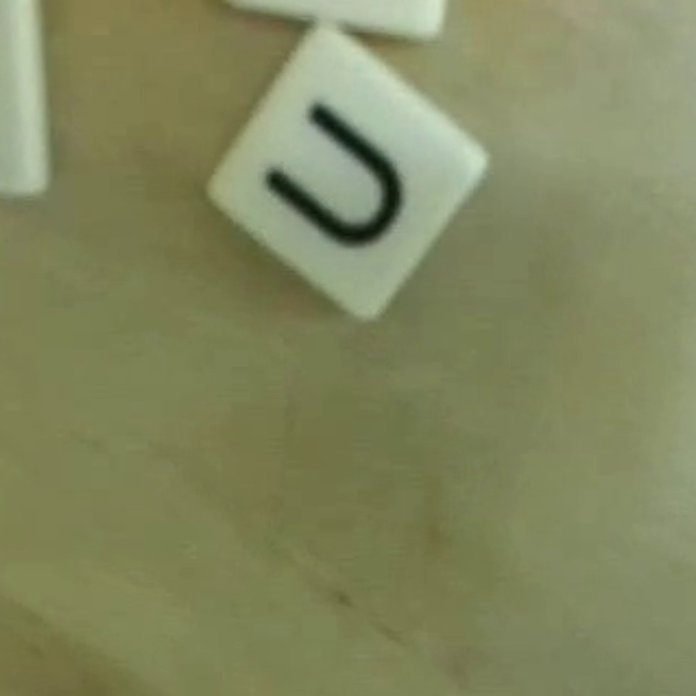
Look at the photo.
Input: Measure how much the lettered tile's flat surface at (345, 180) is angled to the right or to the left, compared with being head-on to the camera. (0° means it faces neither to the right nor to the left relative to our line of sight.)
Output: to the left by 10°
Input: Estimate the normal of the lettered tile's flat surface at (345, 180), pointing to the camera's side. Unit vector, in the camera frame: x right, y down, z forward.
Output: (-0.18, 0.19, -0.97)
